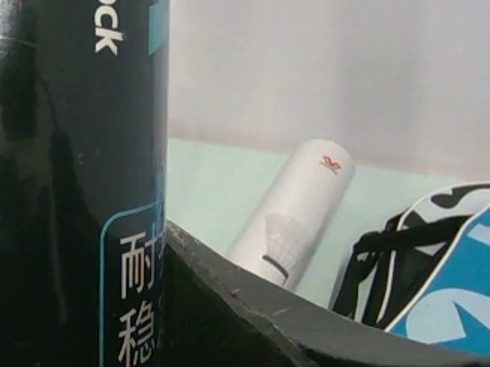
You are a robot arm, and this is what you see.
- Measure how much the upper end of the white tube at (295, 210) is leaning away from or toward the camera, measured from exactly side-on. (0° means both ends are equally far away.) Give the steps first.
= Ends: upper (333, 142); lower (258, 276)
Axis, lower to upper (right, down, forward): x=0.34, y=-0.51, z=0.79
Result: away from the camera by 53 deg
